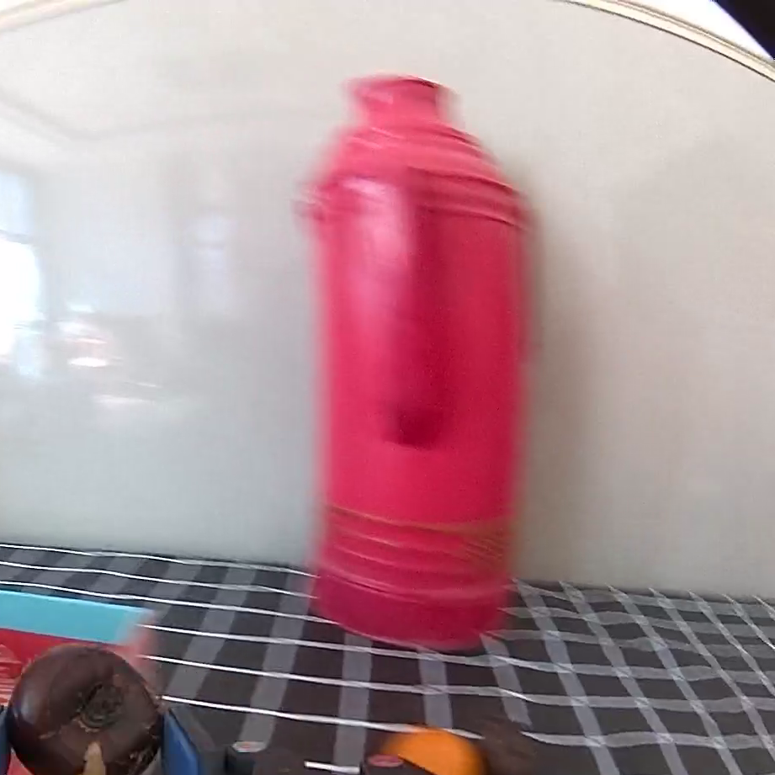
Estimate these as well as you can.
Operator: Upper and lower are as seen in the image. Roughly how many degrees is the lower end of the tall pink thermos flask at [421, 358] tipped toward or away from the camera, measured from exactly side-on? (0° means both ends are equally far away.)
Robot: 6° away
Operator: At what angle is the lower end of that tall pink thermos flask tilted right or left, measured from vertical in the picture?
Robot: 1° right
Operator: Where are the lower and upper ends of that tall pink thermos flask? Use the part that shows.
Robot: [402, 643] and [392, 77]
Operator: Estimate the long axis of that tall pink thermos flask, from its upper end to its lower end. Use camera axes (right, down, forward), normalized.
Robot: x=-0.02, y=0.99, z=0.13
